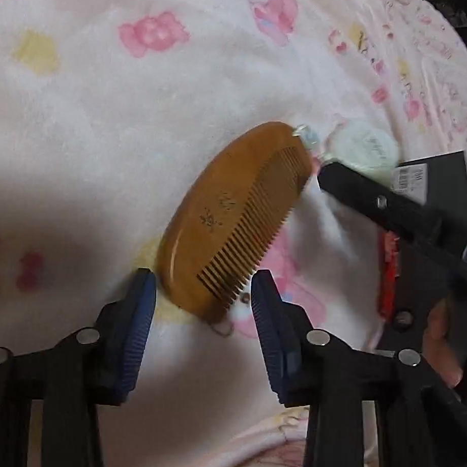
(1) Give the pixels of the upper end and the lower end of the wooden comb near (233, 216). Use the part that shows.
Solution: (287, 124) and (176, 305)
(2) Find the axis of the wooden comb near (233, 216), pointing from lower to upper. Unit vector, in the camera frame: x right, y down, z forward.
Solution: [0.46, -0.76, 0.46]
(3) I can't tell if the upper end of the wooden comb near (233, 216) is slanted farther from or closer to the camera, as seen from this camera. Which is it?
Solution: Farther.
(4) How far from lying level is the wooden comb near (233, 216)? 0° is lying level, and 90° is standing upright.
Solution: 1 degree.
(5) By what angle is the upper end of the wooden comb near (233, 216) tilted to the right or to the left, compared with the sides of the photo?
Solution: Right by 32 degrees.
